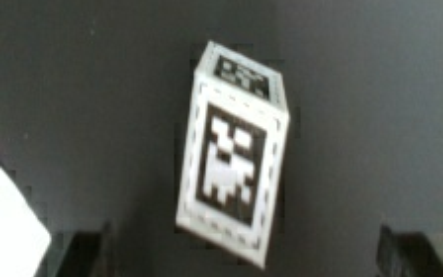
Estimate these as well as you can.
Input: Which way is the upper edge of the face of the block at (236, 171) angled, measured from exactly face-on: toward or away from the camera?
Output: Toward the camera
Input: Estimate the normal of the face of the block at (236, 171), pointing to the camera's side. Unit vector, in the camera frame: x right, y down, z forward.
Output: (-0.11, 0.29, -0.95)
